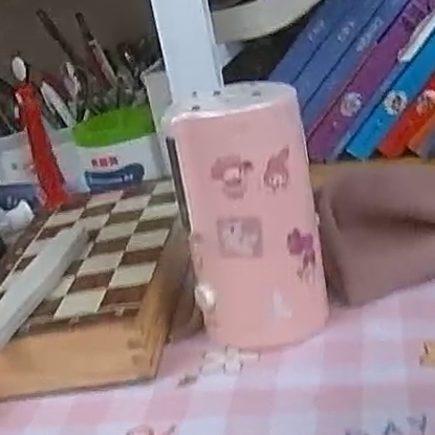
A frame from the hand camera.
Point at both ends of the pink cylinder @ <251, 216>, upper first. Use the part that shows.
<232, 85> and <269, 347>
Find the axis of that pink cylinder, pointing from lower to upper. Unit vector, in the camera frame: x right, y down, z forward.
x=-0.15, y=-0.93, z=-0.34
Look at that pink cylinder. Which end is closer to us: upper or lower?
upper
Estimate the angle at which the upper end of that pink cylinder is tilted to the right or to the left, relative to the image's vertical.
8 deg left
